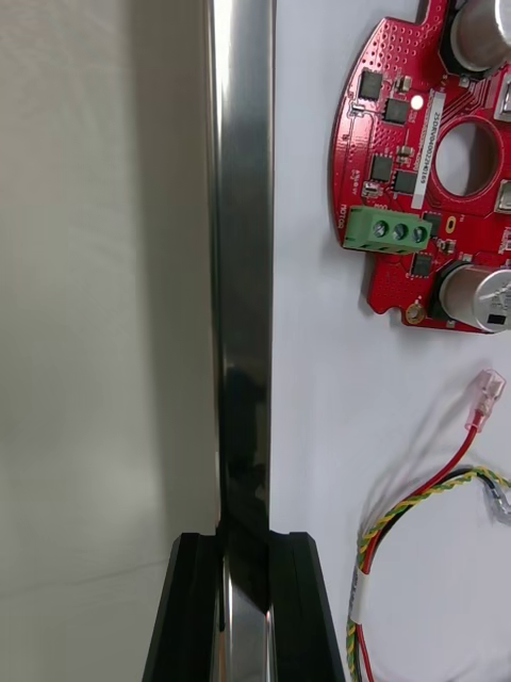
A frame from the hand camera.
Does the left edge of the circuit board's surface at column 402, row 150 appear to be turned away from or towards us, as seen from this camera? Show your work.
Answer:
Normal (right, down, forward): (0.30, 0.27, -0.92)
Result: towards
